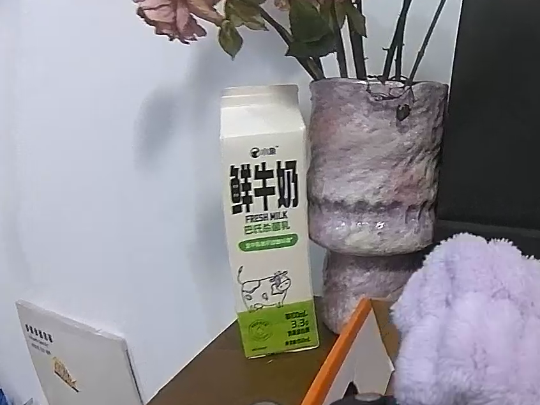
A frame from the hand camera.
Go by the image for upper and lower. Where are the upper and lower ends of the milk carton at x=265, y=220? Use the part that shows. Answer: x=262, y=85 and x=280, y=353
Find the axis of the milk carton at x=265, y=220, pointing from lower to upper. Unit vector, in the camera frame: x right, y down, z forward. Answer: [-0.07, -0.98, -0.19]
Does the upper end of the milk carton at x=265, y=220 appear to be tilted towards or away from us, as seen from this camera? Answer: towards us
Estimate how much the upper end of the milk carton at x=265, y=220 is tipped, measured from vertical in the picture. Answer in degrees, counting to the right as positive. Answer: -4
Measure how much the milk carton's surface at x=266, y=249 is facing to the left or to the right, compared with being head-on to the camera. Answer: to the right by 5°
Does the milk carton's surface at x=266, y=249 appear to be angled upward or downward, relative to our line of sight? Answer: downward
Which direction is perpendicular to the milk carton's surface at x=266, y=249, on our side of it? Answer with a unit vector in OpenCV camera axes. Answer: [0.09, 0.21, -0.97]
